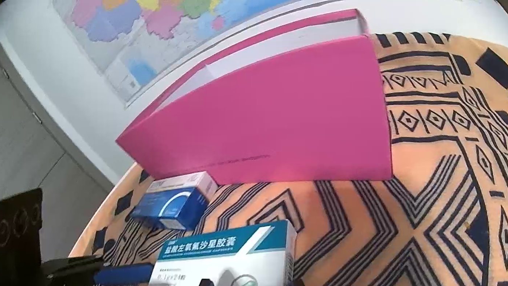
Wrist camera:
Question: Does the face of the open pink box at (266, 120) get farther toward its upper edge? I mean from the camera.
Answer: no

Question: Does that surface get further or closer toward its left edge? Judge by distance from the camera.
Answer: further

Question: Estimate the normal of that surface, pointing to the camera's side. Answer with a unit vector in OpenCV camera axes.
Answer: [-0.34, 0.64, -0.69]

